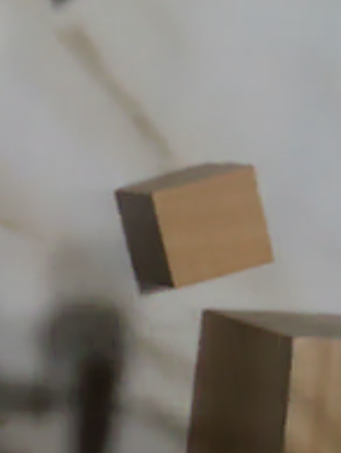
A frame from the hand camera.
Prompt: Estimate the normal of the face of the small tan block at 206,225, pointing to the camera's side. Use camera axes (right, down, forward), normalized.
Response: [0.37, 0.04, -0.93]

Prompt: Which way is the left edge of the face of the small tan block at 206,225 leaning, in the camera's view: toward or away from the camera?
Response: toward the camera

